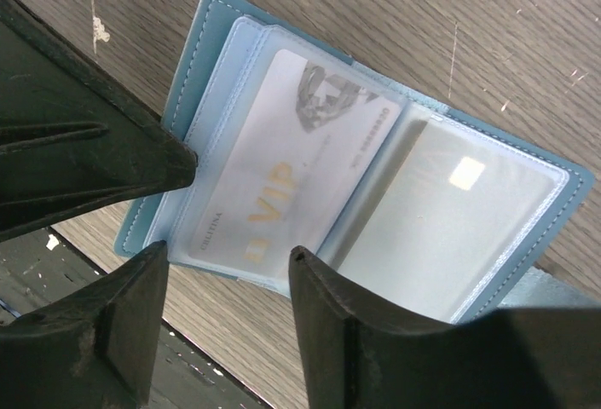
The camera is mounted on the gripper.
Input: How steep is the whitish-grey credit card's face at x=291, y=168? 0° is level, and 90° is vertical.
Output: 25°
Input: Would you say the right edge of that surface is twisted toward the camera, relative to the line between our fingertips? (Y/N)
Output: N
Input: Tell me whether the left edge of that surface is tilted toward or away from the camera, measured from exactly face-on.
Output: toward
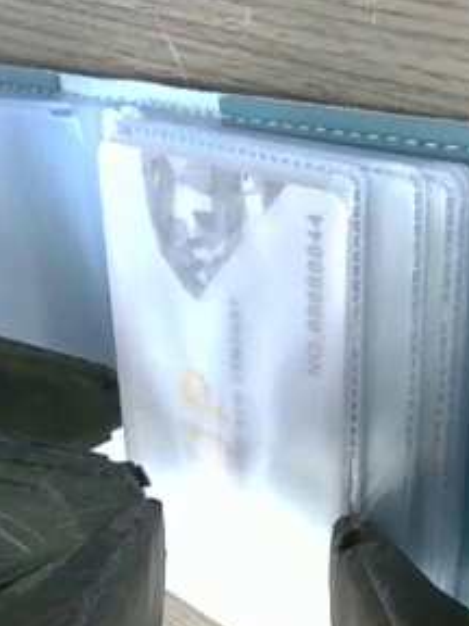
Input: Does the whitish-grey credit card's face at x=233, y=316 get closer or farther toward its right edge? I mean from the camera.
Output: closer
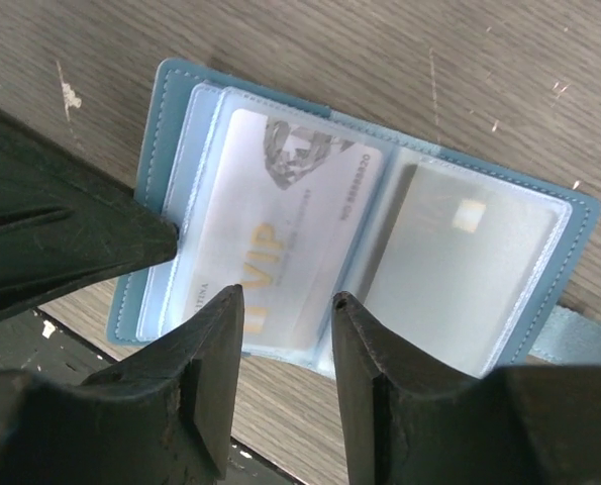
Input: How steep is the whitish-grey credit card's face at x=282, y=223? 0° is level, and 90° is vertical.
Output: 23°
